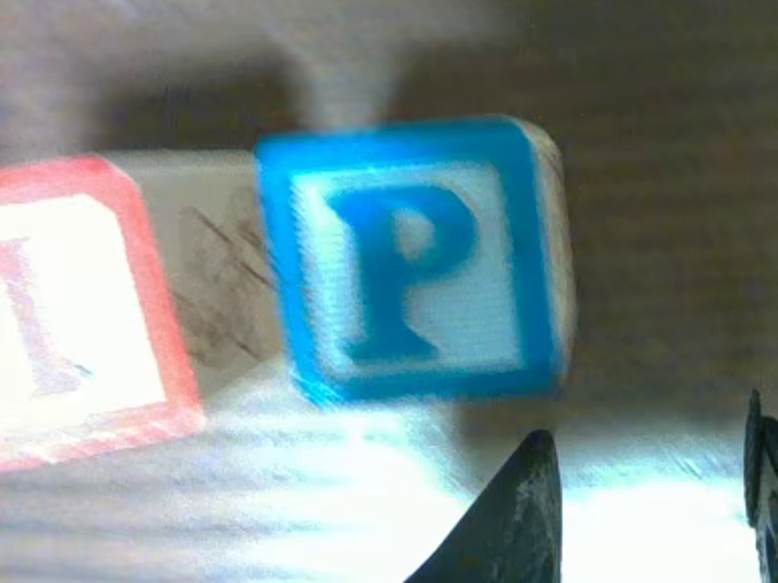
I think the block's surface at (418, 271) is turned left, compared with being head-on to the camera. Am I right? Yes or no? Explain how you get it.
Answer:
Normal (right, down, forward): (-0.29, 0.20, -0.94)
Result: yes
